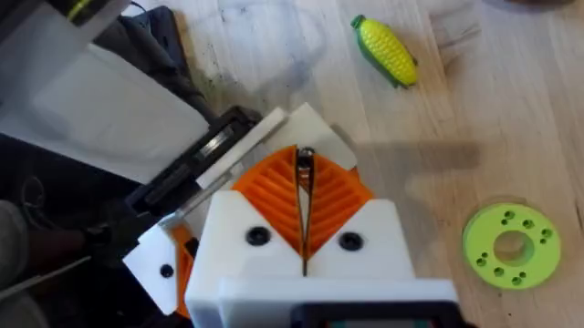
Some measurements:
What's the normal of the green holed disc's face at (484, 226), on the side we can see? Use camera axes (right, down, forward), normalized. [-0.21, 0.03, -0.98]
